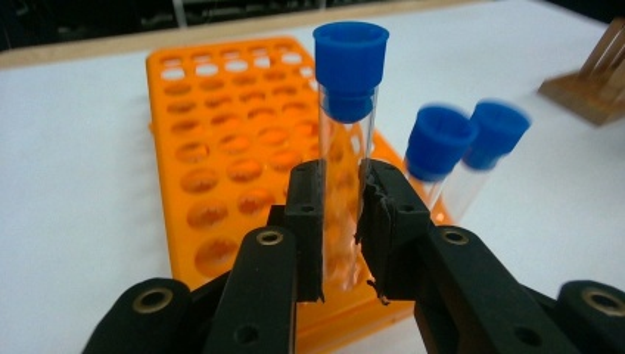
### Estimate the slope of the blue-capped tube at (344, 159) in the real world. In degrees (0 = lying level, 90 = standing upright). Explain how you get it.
Ends: upper (352, 22); lower (337, 289)
Axis, lower to upper (right, down, forward): [-0.01, -0.83, -0.56]
Up: [0.06, -0.69, -0.72]
Result: 77°

